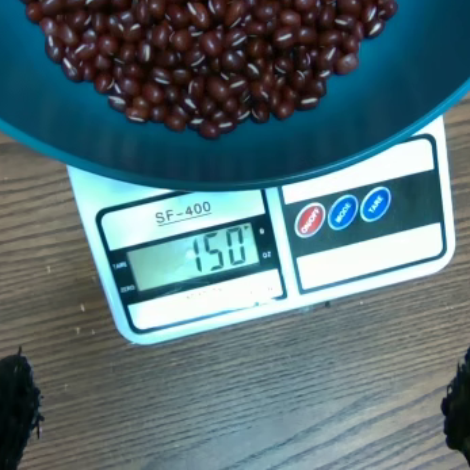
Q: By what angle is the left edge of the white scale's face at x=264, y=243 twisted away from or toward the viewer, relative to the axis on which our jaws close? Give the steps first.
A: Normal (right, down, forward): x=0.07, y=0.24, z=-0.97
Line between the fingertips: x=1.00, y=0.01, z=-0.04
Result: Toward by 6 degrees
